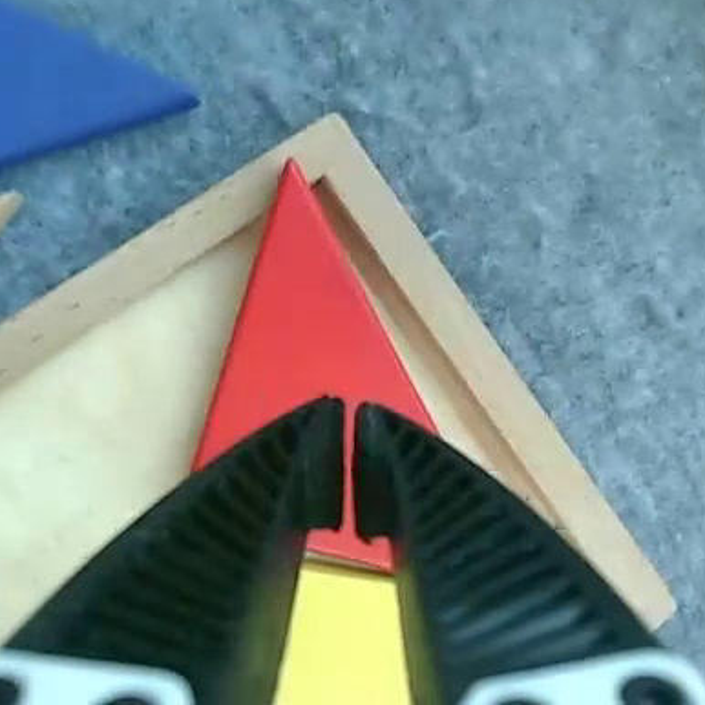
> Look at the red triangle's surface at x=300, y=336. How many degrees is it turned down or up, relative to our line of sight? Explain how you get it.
Normal (right, down, forward): (0.10, 0.05, -0.99)
Result: down by 2 degrees
